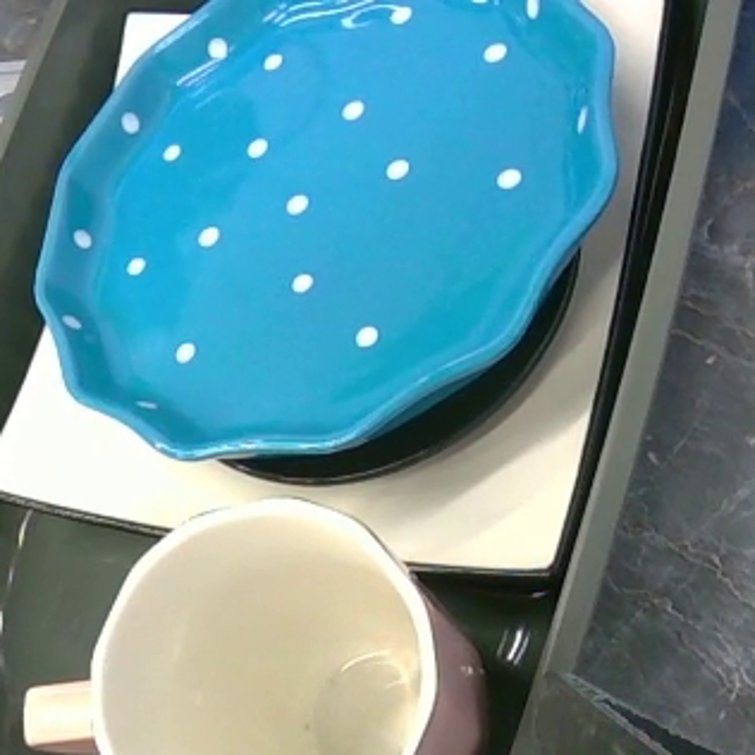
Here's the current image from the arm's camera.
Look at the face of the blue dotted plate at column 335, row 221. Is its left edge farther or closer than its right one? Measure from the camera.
Farther.
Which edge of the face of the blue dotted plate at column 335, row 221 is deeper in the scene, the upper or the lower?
Upper.
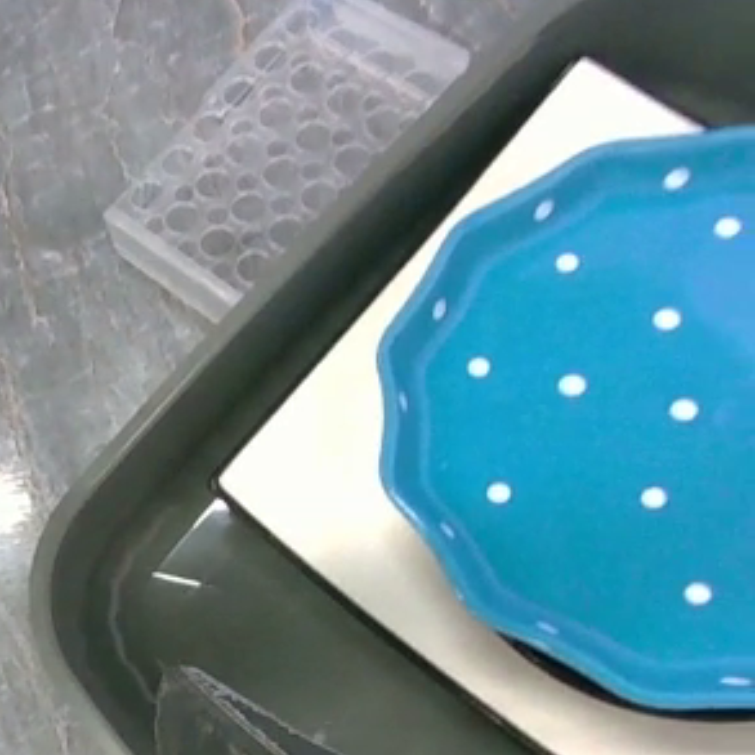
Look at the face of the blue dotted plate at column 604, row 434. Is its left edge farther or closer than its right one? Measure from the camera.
Closer.
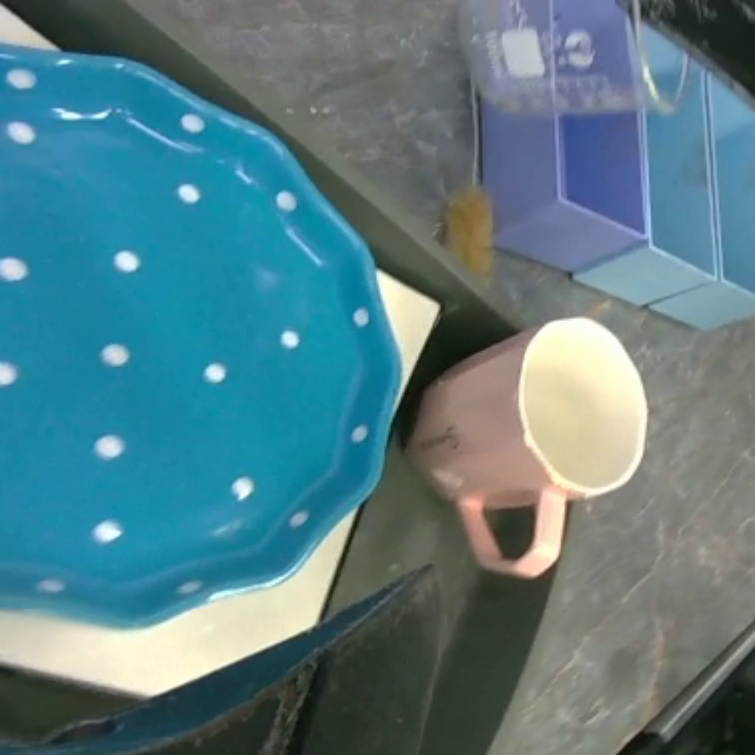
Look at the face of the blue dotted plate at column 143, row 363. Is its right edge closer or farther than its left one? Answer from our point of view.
Farther.
